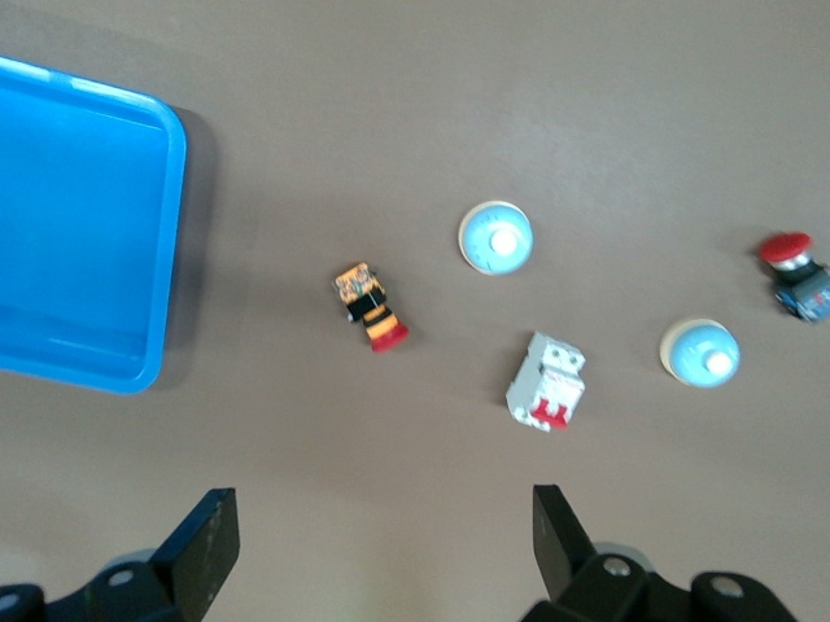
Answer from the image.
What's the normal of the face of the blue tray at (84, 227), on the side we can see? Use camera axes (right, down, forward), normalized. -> [0.01, 0.27, -0.96]
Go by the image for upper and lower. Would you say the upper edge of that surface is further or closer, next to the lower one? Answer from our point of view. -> closer
